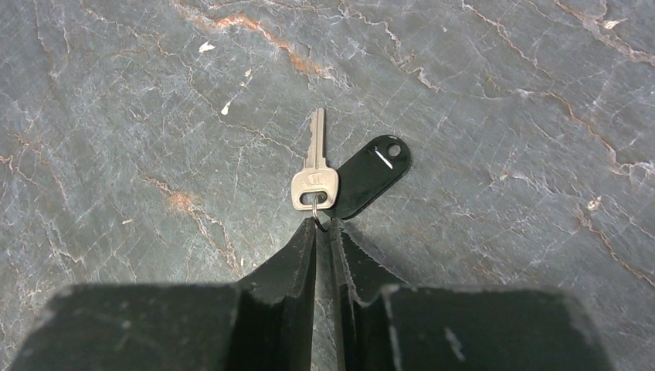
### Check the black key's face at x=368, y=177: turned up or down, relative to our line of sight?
up

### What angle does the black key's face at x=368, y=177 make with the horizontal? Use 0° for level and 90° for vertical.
0 degrees

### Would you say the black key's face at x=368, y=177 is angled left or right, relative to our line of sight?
left

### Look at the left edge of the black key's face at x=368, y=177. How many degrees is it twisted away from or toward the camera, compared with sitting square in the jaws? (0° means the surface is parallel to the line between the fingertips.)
16 degrees away

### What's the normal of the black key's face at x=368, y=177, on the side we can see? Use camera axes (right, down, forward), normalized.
(-0.28, -0.23, -0.93)

